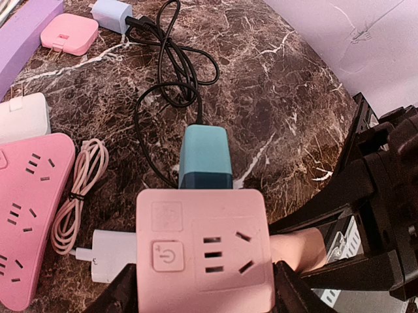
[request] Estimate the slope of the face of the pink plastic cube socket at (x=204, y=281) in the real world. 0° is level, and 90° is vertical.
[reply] 12 degrees
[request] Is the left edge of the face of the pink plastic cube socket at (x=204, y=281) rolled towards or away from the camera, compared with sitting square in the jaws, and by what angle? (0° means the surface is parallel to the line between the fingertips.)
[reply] 14 degrees towards the camera
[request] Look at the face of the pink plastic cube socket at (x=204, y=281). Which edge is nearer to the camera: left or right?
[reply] The left edge
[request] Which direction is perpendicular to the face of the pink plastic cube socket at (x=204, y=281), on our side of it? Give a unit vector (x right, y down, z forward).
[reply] x=0.25, y=-0.46, z=-0.85
